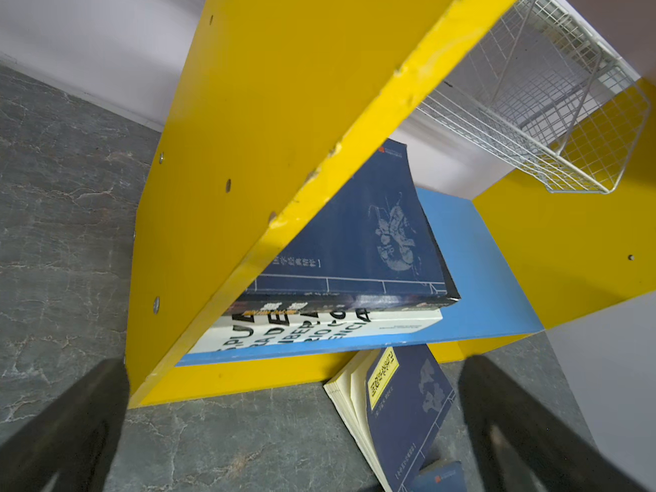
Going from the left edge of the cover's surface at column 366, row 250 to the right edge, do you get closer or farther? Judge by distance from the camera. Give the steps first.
Normal (right, down, forward): (0.56, -0.33, -0.76)
Result: farther
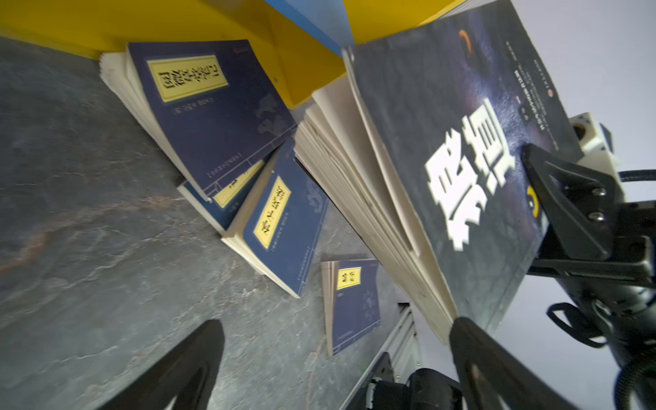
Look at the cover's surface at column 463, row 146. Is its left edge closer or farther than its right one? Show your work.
Normal (right, down, forward): (0.49, -0.14, -0.86)
Result: closer
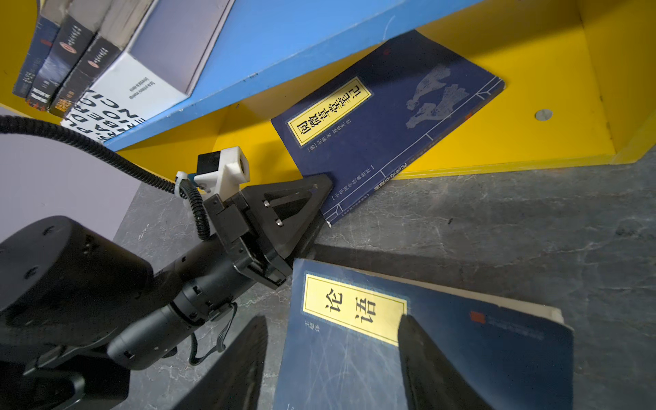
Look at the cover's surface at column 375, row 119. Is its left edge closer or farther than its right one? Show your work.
Normal (right, down, forward): (-0.44, -0.33, -0.84)
Result: farther
